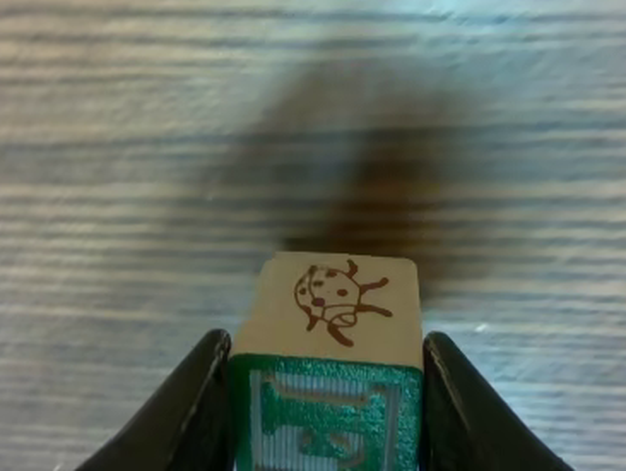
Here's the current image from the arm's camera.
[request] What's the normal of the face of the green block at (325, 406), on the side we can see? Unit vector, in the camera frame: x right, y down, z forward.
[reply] (-0.11, 0.36, -0.93)
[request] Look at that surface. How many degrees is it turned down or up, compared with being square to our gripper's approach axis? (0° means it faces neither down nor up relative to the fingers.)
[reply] 11° up
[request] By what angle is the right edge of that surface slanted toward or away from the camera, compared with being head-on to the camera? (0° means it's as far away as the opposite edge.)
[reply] 6° toward the camera
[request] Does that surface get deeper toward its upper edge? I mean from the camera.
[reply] no
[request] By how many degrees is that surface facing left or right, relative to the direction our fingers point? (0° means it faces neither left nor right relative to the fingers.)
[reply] 5° left
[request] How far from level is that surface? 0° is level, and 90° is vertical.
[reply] 7°
